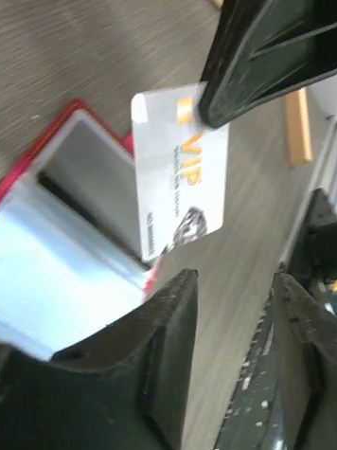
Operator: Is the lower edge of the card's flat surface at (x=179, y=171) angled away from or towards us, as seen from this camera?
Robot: Away
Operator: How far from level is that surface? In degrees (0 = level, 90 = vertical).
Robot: 40 degrees
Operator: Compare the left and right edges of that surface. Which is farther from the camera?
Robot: Right
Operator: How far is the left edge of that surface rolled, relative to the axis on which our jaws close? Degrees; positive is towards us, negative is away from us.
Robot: 45
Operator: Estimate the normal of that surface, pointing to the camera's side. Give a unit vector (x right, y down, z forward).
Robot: (0.60, 0.41, -0.69)
